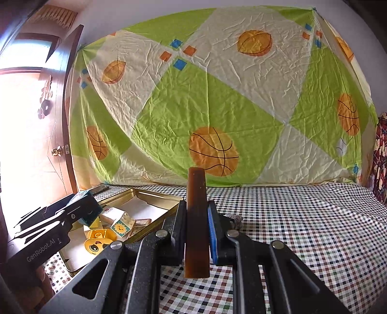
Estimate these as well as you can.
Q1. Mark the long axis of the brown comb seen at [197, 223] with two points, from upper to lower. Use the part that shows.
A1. [196, 167] and [197, 278]

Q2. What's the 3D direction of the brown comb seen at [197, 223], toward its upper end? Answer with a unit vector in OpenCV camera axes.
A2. (0.01, -0.66, 0.75)

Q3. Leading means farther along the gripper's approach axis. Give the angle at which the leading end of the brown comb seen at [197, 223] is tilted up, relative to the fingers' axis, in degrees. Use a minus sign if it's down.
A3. 30

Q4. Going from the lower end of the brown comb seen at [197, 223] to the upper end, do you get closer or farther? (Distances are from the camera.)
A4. Farther

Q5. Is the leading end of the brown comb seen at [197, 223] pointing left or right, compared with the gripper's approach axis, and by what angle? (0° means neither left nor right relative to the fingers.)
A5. 0 deg

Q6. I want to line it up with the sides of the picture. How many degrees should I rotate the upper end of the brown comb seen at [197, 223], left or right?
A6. 0 deg

